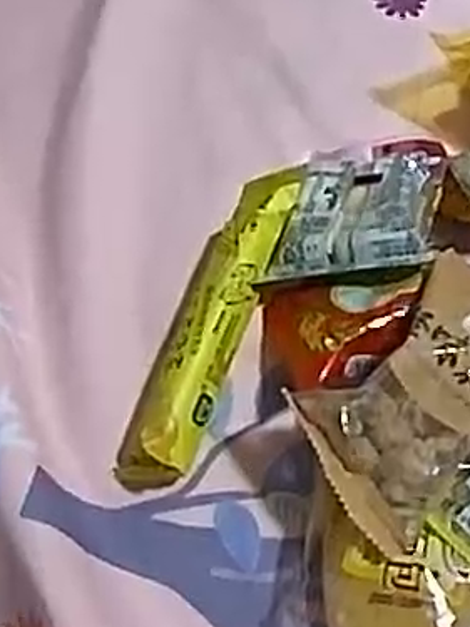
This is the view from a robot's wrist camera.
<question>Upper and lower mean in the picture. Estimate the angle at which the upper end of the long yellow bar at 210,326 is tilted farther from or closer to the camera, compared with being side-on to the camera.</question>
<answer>farther by 19°</answer>
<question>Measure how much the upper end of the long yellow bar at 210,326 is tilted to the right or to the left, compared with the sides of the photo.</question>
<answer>right by 23°</answer>
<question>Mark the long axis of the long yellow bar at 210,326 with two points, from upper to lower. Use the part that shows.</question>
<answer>282,158 and 140,493</answer>
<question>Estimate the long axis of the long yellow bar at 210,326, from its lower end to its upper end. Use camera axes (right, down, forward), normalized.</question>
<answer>x=0.37, y=-0.87, z=0.33</answer>
